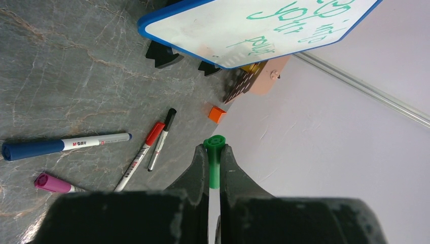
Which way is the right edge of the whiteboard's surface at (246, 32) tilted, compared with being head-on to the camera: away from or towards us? away from us
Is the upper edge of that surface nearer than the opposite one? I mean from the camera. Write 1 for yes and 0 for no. 1
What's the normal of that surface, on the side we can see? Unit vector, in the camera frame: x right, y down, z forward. (0.20, 0.98, 0.06)
